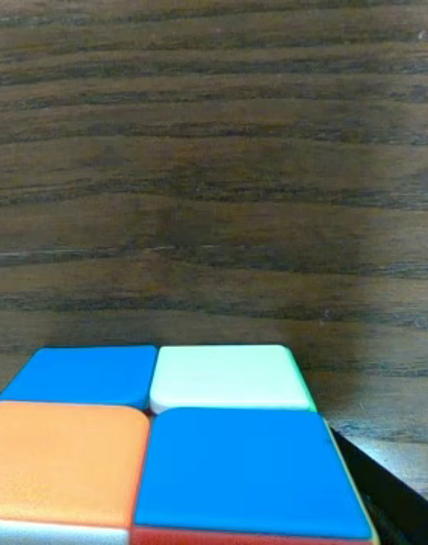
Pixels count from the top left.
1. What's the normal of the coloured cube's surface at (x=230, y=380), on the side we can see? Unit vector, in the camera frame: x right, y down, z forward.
x=-0.02, y=-0.98, z=-0.22
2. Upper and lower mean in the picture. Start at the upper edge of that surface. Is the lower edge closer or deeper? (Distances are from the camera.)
Closer.
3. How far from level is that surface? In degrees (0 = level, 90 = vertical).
90 degrees.
